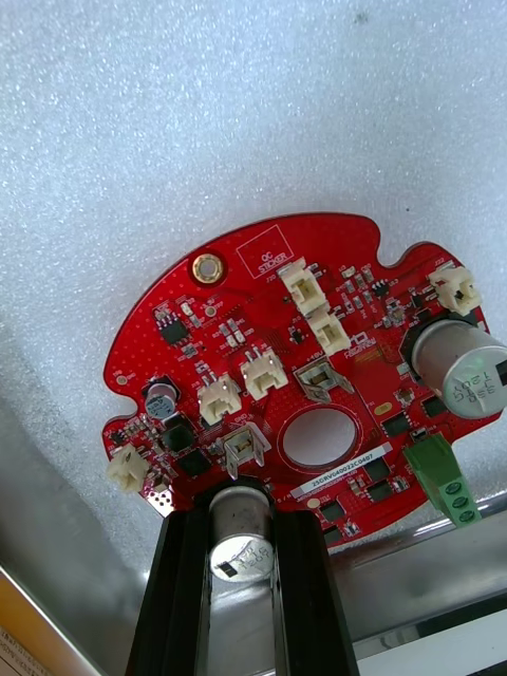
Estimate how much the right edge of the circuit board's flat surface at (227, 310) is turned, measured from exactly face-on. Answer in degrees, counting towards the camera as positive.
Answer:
-5
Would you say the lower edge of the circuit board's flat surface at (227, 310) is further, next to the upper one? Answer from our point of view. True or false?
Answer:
True
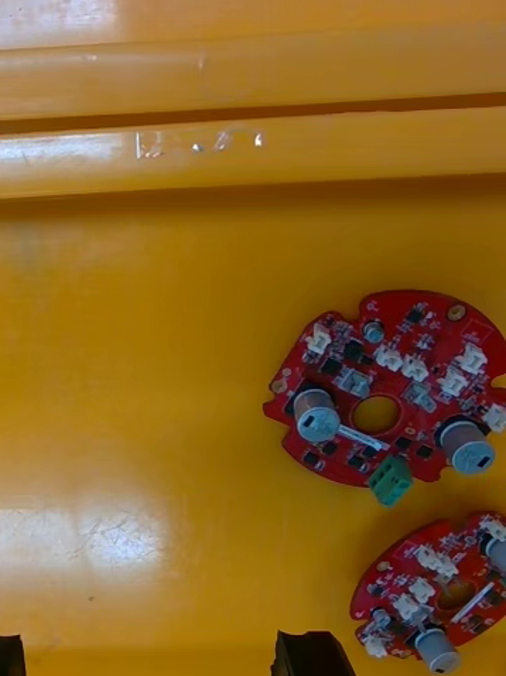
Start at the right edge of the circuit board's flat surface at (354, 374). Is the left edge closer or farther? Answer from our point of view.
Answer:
Closer
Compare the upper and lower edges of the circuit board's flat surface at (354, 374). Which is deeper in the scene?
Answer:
The lower edge
